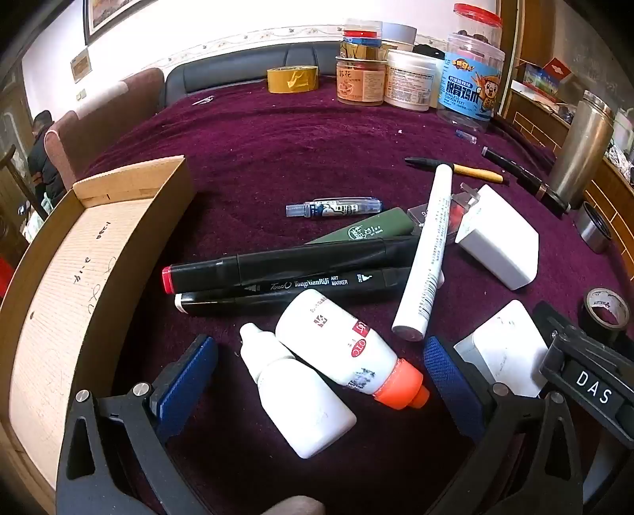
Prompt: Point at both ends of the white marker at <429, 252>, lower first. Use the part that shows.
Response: <404, 339> and <444, 163>

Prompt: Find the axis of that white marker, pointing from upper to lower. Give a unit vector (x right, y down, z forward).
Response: x=-0.45, y=0.72, z=-0.53

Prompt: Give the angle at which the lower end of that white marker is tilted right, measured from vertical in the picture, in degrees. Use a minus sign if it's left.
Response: -13

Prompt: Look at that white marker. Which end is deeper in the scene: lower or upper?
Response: upper

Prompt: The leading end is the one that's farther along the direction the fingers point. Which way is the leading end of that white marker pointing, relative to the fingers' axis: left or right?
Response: right

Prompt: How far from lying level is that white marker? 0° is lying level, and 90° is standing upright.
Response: 1°

